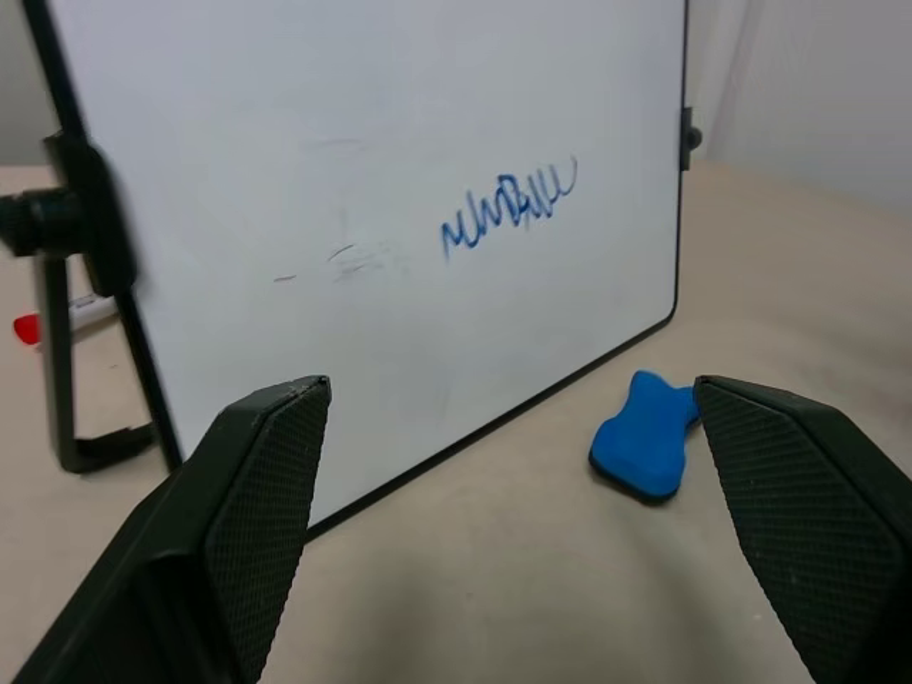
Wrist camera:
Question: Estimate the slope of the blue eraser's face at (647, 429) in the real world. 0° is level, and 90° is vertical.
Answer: 4°

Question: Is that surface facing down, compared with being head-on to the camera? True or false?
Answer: false

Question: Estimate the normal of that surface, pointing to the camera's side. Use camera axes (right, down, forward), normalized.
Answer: x=-0.02, y=-0.84, z=-0.54

